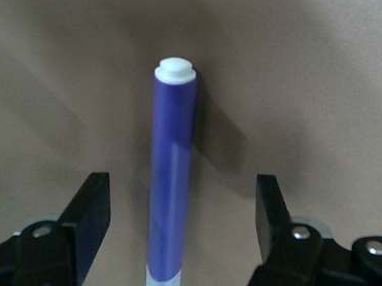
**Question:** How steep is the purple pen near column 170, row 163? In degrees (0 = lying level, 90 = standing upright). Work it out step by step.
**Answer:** Ends: lower column 163, row 285; upper column 176, row 57
Axis, upper to lower (right, down, forward): [-0.06, 0.83, 0.55]
Up: [-0.11, 0.52, -0.85]
Result: 1 degree

